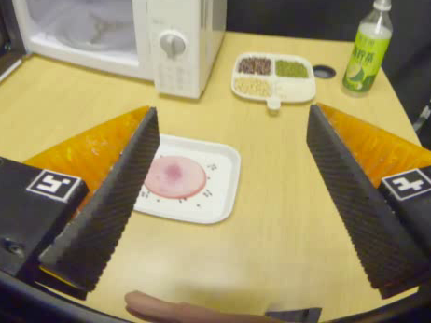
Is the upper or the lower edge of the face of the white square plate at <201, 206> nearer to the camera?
Lower.

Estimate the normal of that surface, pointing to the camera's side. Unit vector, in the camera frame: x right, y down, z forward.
x=0.07, y=-0.52, z=-0.85

